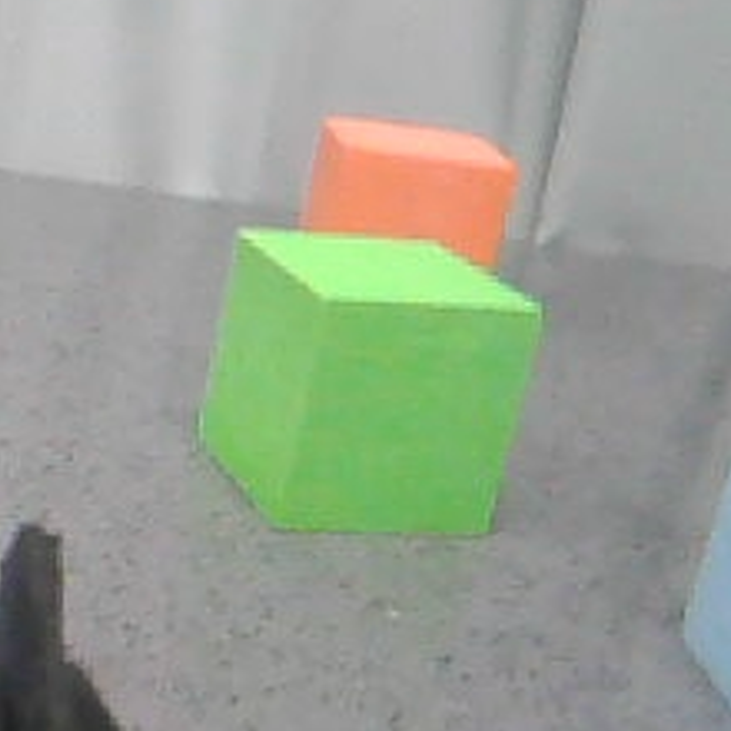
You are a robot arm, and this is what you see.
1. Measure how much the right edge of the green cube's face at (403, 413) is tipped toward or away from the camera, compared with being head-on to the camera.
27 deg away
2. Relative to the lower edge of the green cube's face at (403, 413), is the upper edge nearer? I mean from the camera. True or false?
true
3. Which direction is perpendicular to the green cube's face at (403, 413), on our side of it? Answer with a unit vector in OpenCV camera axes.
(0.41, 0.33, -0.85)
